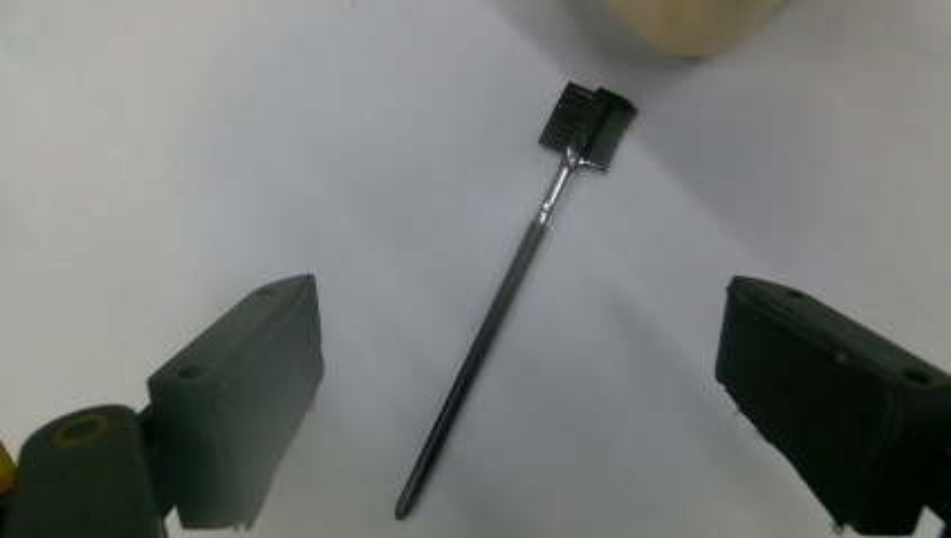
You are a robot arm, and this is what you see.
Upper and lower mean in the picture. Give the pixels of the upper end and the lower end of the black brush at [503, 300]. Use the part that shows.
[603, 89] and [398, 519]
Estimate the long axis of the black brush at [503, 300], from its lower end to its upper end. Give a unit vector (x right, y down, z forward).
x=0.43, y=-0.90, z=-0.06
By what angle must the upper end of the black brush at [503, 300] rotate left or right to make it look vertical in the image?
turn it left by 26°
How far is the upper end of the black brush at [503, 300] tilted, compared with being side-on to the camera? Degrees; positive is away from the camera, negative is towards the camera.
-7
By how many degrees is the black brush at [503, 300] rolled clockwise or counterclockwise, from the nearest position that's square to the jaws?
clockwise by 26°
